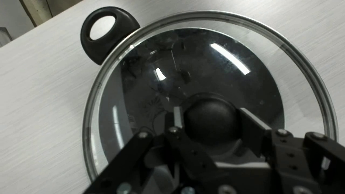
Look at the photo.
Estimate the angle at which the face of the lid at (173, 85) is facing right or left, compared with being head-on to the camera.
left by 4 degrees
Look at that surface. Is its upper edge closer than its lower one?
no
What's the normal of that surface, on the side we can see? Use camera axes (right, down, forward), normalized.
[-0.07, -0.14, -0.99]
